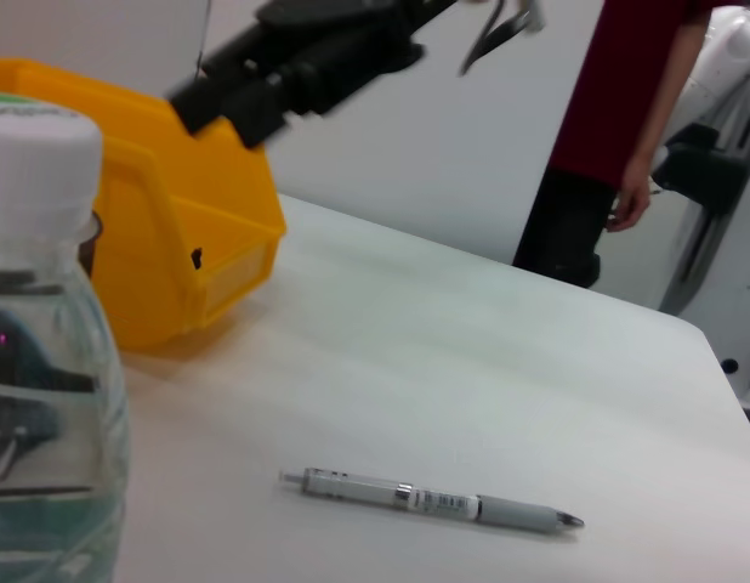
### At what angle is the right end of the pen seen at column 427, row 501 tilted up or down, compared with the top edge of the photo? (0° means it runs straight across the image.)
Down by 10 deg

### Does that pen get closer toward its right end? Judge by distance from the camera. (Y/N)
N

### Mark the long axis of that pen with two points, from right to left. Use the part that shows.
column 584, row 528 and column 280, row 475

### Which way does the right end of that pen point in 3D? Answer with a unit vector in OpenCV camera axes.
x=0.96, y=0.20, z=0.17

